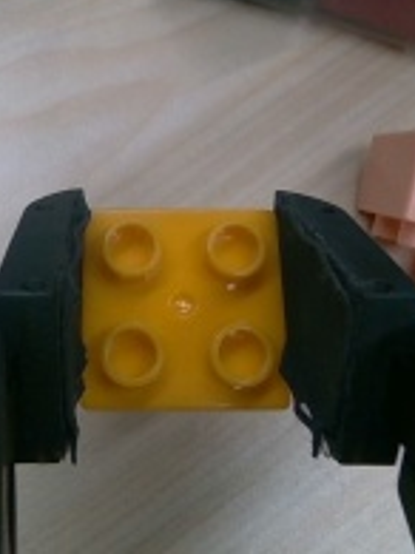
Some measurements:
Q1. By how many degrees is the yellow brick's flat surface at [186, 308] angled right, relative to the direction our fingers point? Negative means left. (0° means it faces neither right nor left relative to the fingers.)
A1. 1

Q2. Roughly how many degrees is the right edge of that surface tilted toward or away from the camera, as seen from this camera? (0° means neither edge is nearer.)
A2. 6° away

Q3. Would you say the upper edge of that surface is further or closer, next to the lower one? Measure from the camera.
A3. Further

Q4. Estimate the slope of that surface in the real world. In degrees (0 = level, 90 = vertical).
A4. 5°

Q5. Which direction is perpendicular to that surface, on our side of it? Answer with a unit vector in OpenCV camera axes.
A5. [0.14, -0.19, -0.97]

